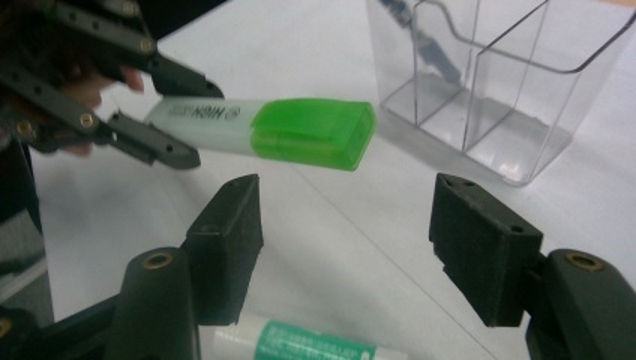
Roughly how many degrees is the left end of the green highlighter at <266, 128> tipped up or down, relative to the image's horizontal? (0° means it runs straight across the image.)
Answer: 5° up.
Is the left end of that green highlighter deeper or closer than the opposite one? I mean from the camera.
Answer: Deeper.
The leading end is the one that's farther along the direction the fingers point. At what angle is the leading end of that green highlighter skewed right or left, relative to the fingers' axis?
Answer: 56° left.
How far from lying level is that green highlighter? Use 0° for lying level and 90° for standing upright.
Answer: 8°.
